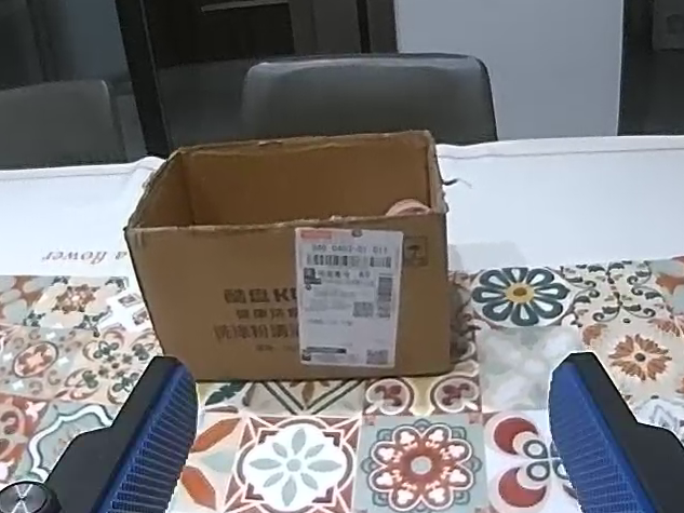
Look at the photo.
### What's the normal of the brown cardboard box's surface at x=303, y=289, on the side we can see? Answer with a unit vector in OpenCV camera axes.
[-0.06, 0.56, -0.83]

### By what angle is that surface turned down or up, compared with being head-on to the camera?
37 degrees down

